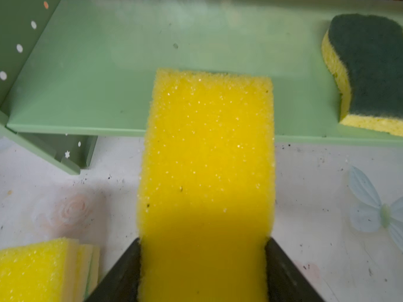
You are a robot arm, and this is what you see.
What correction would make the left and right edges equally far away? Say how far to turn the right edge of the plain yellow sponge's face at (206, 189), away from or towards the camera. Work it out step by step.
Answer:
Normal (right, down, forward): [-0.03, -0.24, -0.97]
Result: 0°.
